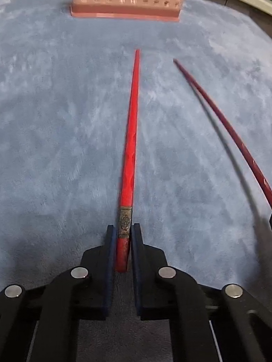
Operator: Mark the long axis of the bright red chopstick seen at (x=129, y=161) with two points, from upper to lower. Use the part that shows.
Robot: (x=137, y=50) and (x=120, y=272)
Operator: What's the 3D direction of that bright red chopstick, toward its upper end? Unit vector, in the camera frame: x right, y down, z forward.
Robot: (0.05, -0.89, 0.45)
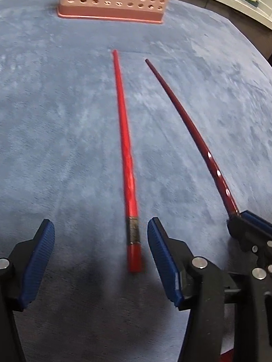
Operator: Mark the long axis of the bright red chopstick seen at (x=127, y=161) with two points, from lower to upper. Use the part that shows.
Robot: (x=134, y=272) and (x=114, y=50)
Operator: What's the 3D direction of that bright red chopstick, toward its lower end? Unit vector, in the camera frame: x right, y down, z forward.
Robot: (0.09, 0.92, -0.37)
